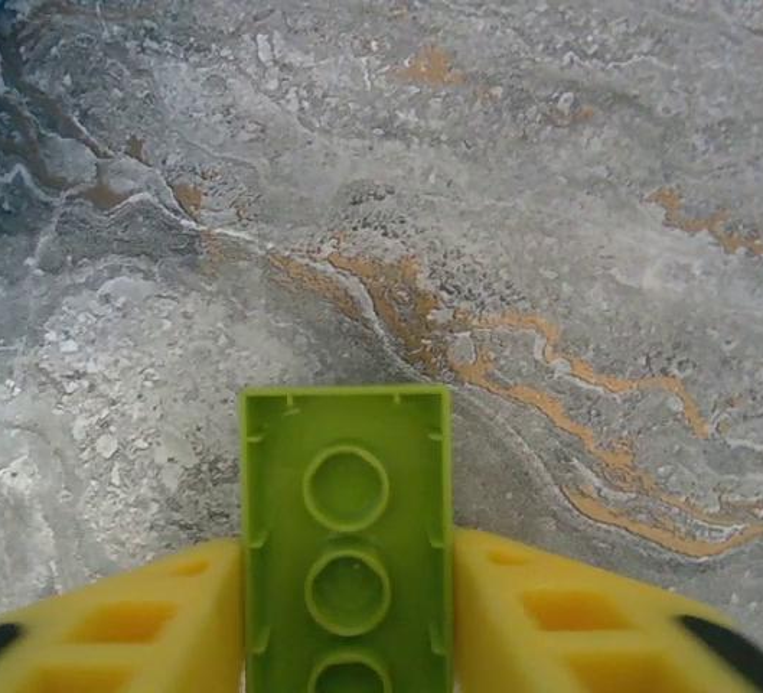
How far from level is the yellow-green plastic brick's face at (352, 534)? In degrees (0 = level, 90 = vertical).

3°

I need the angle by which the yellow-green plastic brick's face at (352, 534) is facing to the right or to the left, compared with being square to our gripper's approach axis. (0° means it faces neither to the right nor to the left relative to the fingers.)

3° left

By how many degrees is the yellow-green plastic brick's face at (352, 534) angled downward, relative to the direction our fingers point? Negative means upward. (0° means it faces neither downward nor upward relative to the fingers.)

-28

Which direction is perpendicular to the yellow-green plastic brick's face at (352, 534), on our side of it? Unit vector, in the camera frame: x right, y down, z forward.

[0.03, -0.05, -1.00]

